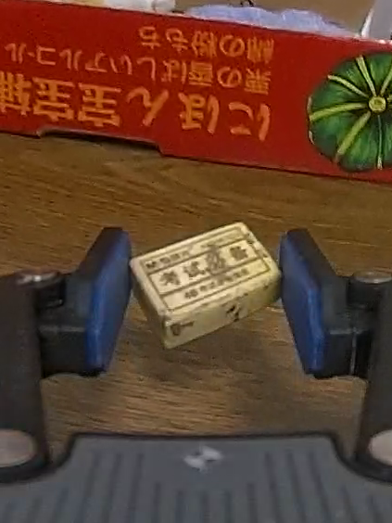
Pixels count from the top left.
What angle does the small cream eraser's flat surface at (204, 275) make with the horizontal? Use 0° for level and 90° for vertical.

12 degrees

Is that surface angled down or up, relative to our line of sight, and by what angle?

40 degrees up

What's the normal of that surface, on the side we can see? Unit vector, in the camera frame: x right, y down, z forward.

[0.02, -0.66, -0.75]

